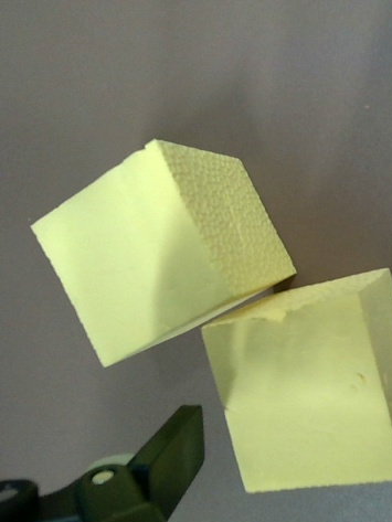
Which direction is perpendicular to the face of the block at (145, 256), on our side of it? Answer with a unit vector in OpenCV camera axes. (-0.54, 0.12, -0.83)
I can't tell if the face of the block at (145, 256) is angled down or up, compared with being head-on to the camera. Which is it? Down
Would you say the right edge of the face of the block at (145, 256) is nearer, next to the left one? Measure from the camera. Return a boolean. True
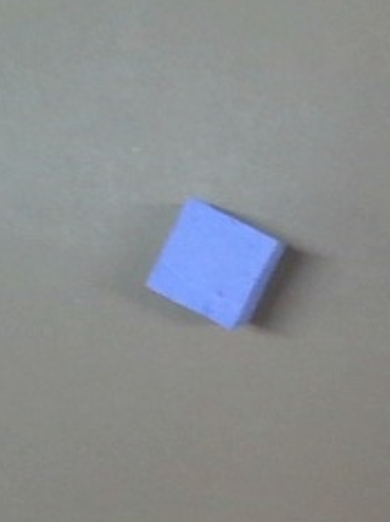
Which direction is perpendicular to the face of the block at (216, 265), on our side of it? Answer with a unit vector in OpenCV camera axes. (-0.23, 0.00, -0.97)
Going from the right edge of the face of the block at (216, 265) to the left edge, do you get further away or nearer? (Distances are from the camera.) Further away
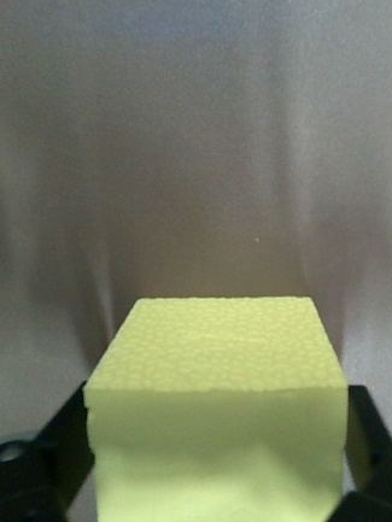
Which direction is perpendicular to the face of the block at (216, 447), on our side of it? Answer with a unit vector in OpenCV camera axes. (-0.08, 0.25, -0.96)
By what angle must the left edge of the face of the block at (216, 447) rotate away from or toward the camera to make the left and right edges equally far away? Turn it toward the camera by 2 deg
